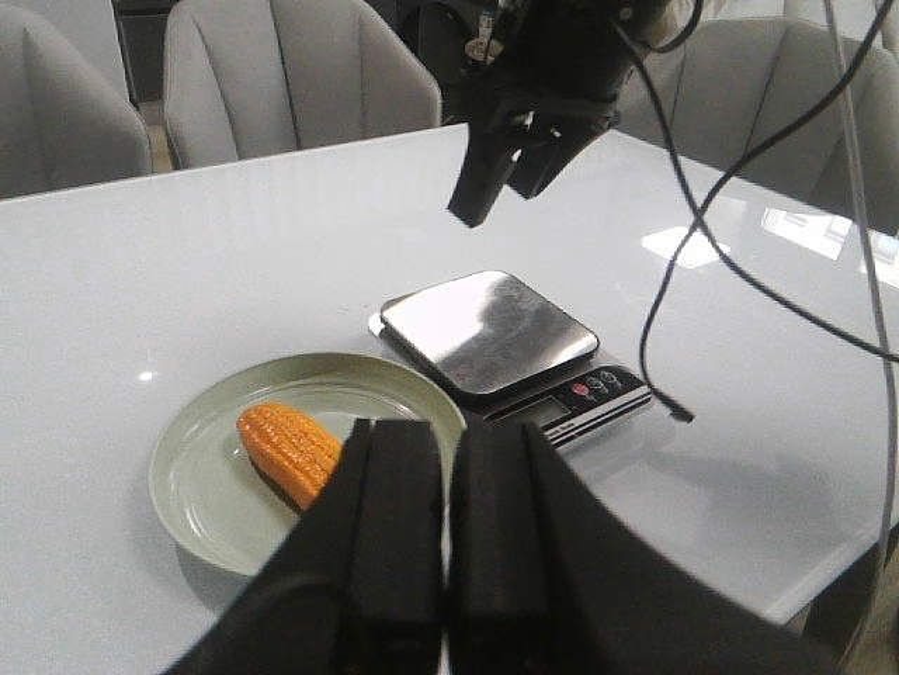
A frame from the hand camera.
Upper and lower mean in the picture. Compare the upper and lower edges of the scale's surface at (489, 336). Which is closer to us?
lower
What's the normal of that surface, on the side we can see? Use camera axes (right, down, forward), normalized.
[0.07, -0.81, -0.58]
